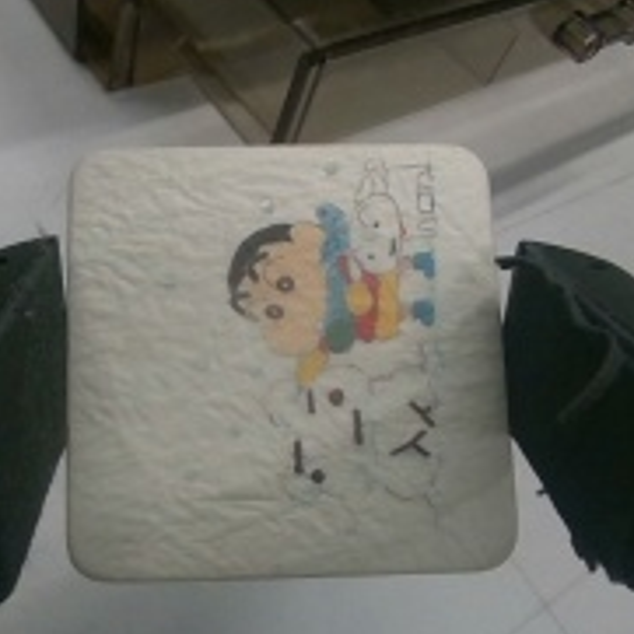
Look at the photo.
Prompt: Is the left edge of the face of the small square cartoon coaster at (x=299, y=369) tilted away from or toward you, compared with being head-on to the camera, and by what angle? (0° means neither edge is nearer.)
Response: toward by 7 deg

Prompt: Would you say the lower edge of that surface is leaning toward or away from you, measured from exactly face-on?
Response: toward

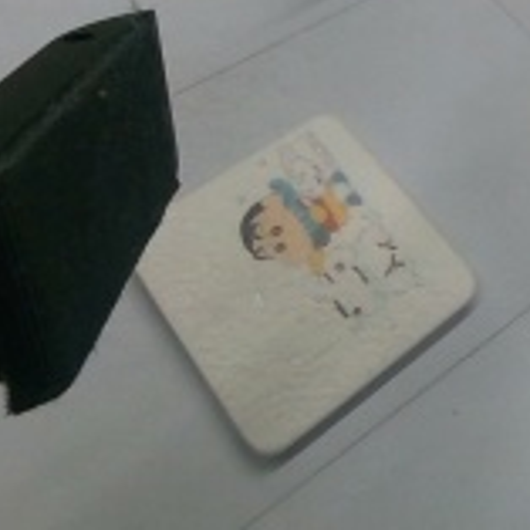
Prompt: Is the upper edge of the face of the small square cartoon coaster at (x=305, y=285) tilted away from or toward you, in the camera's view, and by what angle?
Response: away by 19 deg

